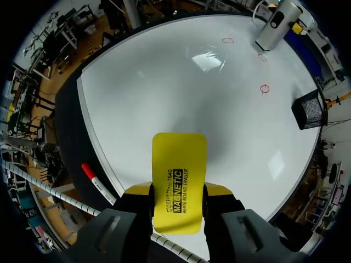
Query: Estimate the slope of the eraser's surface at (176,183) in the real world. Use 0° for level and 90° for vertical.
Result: 1°
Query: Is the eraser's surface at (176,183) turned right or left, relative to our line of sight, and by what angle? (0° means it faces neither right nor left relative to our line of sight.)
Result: Left by 2°
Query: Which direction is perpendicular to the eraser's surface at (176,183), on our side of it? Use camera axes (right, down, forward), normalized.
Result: (-0.04, -0.15, -0.99)
